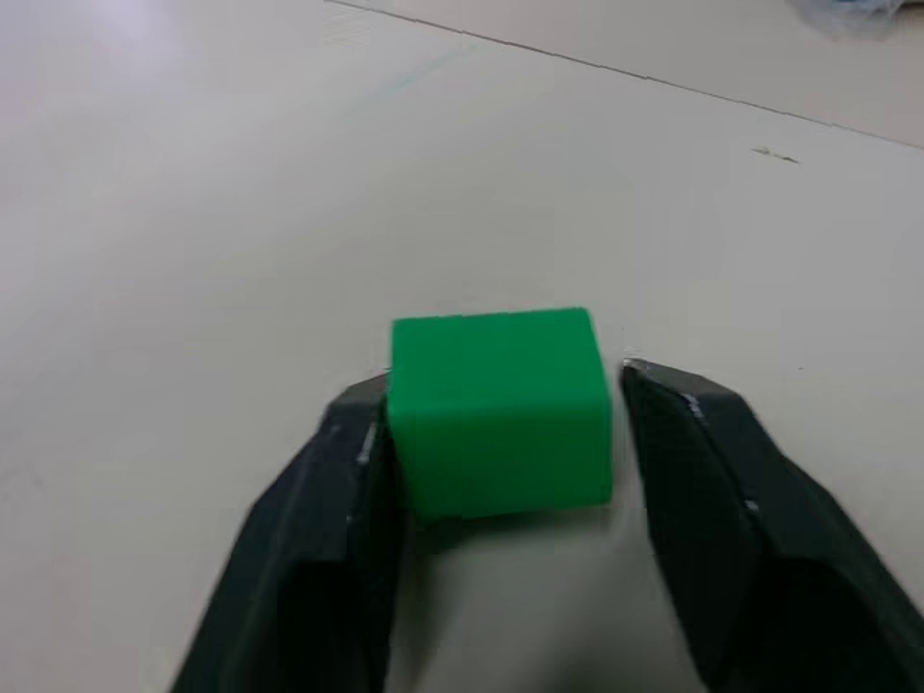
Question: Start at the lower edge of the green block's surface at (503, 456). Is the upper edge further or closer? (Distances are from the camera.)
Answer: Closer

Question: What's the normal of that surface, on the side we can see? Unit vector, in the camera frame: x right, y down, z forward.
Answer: x=0.05, y=0.50, z=-0.87

